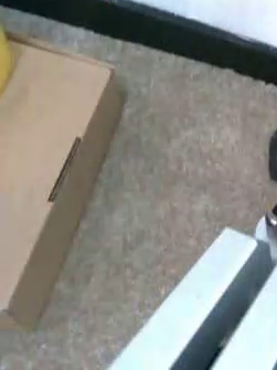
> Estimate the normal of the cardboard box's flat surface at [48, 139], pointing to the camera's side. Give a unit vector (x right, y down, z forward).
[-0.06, -0.45, -0.89]
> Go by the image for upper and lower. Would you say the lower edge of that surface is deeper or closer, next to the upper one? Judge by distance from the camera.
closer
